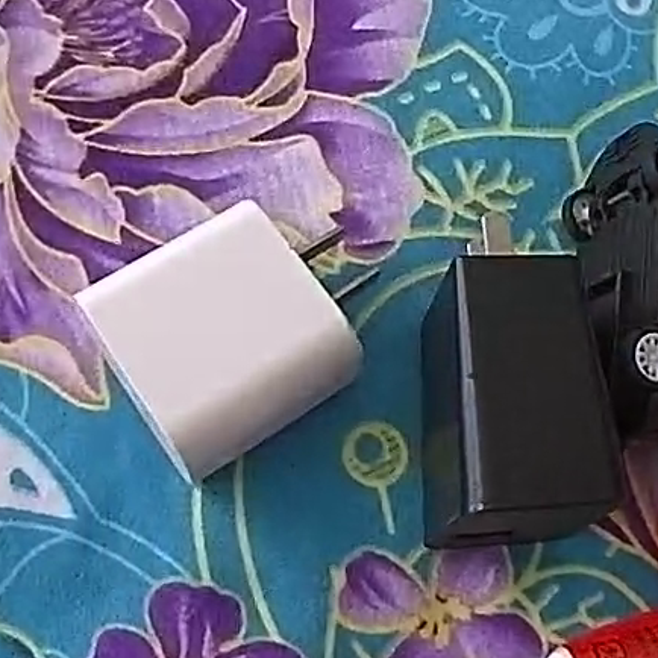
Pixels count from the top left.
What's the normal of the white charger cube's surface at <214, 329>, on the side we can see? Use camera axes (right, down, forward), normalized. [0.07, -0.36, -0.93]
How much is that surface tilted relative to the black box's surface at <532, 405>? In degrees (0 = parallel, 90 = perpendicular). 5 degrees
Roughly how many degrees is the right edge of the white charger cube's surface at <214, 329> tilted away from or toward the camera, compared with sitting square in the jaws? 4 degrees away
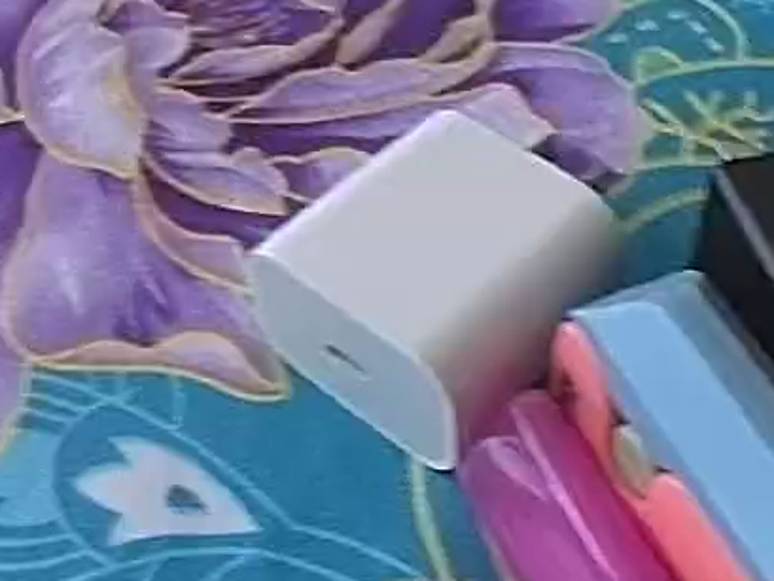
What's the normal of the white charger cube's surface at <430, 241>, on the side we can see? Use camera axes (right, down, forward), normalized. [-0.06, -0.64, -0.76]
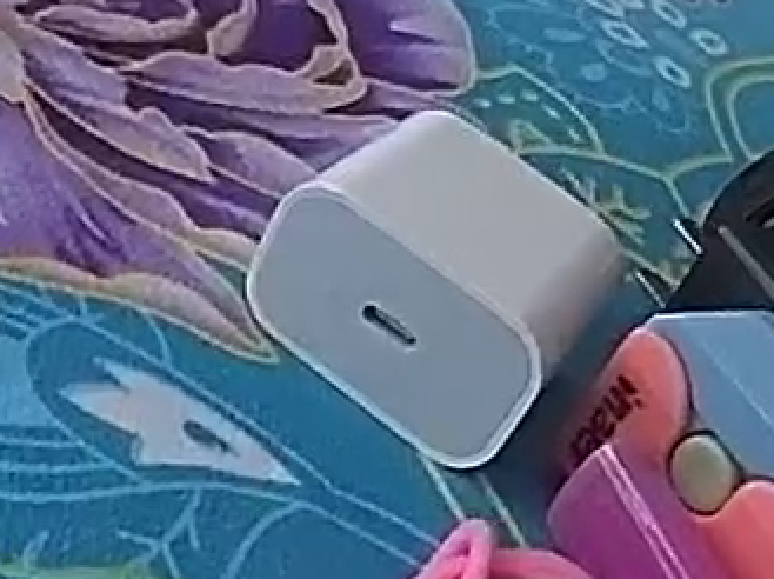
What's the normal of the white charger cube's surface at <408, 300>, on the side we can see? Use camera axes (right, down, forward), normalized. [-0.41, 0.32, -0.85]
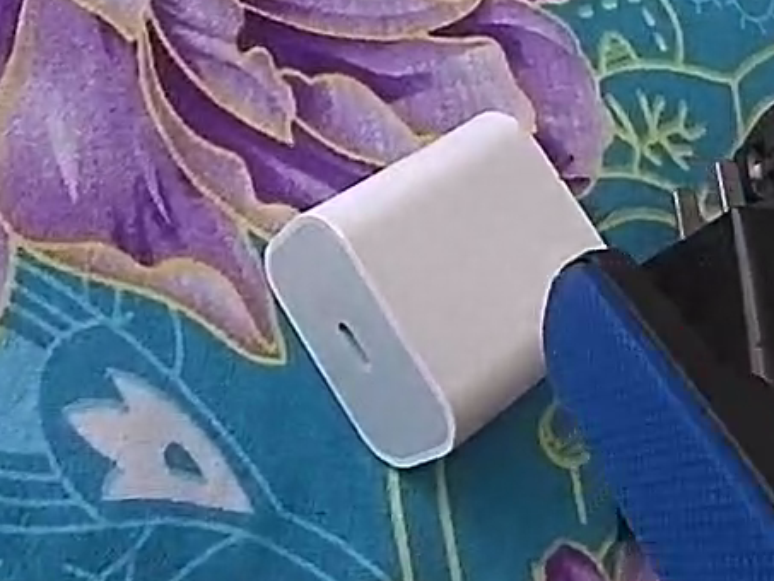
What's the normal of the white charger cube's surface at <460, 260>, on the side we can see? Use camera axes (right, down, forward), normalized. [0.42, -0.30, -0.85]
